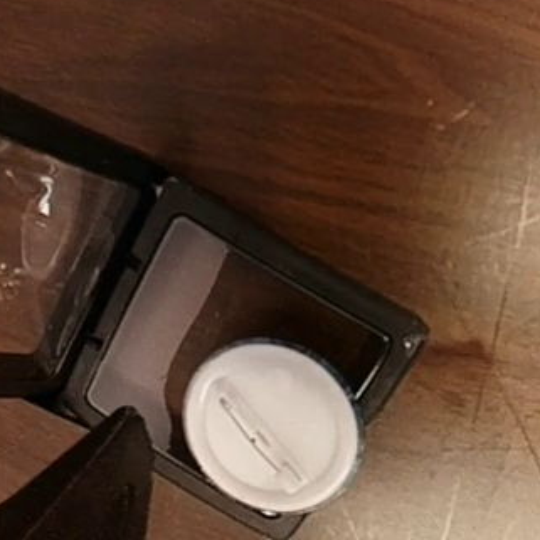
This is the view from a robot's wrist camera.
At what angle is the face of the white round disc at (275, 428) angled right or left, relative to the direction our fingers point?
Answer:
left by 12 degrees
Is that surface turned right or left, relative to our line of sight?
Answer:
left
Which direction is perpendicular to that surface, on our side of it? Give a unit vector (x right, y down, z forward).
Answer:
[-0.31, 0.06, -0.95]
